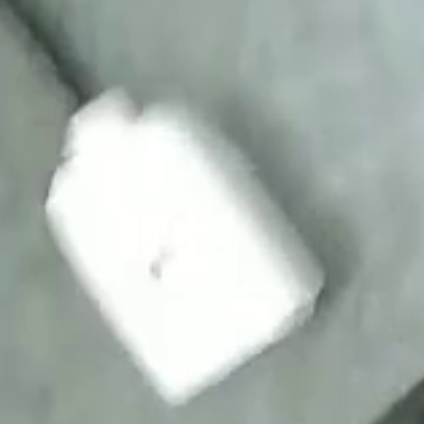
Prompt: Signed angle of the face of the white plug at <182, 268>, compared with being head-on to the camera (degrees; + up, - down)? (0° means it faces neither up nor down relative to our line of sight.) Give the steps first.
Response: Normal (right, down, forward): (-0.26, 0.08, -0.96)
Result: -7

